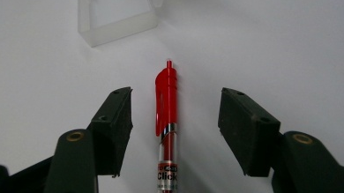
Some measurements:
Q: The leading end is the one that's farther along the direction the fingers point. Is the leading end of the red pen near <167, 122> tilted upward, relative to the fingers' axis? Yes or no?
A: yes
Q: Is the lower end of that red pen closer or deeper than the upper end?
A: closer
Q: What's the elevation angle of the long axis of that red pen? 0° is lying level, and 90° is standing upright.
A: 0°
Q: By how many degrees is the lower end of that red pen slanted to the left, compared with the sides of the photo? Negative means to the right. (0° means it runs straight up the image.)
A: -1
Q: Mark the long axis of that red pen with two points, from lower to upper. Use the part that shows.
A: <168, 192> and <165, 60>
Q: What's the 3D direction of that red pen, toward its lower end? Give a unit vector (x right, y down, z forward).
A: [0.03, 0.89, -0.45]
